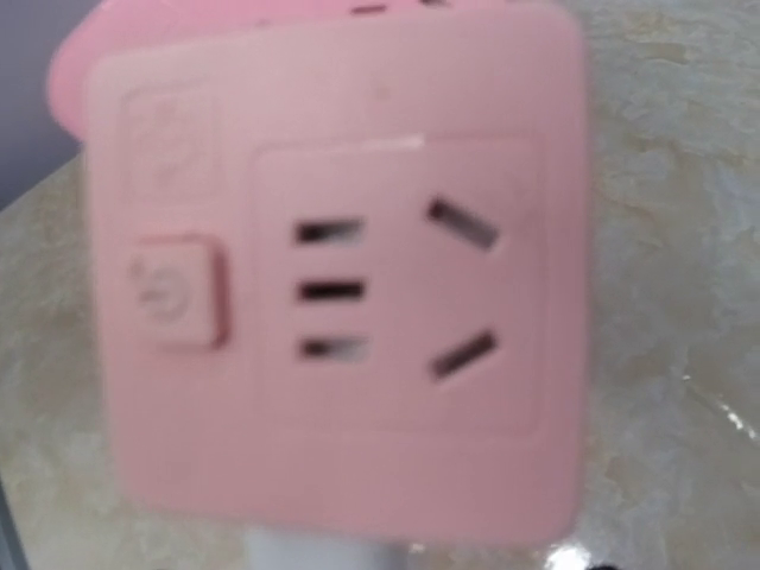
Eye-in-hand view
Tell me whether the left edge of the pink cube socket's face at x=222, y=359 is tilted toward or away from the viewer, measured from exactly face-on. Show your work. Normal (right, down, forward): (-0.18, 0.06, -0.98)
Result: Away.
